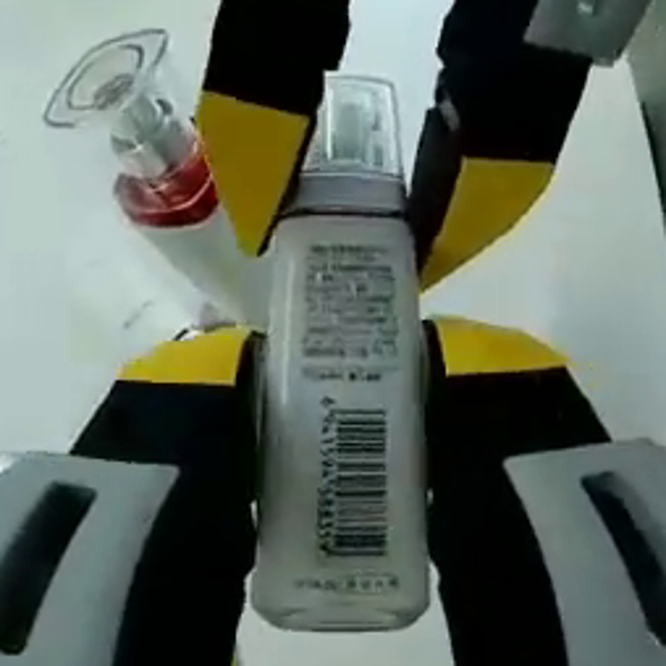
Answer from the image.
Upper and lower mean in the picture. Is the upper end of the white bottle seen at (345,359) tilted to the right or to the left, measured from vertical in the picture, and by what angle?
To the right by 1 deg.

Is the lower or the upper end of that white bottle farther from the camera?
The upper end.

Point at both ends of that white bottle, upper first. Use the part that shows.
(348,77) and (338,630)

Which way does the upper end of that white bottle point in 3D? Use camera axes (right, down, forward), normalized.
[0.03, -0.91, 0.42]

